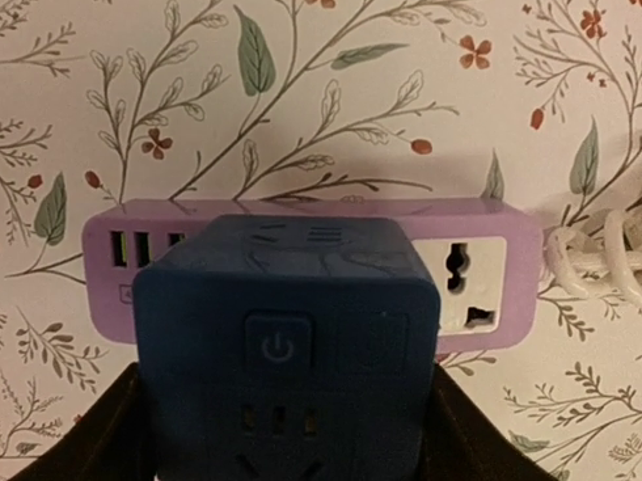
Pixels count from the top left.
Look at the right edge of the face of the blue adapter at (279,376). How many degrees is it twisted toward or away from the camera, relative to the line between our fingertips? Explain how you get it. Normal (right, down, forward): (-0.02, 0.19, -0.98)
Line between the fingertips: (1.00, 0.00, 0.08)
Result: 6° toward the camera
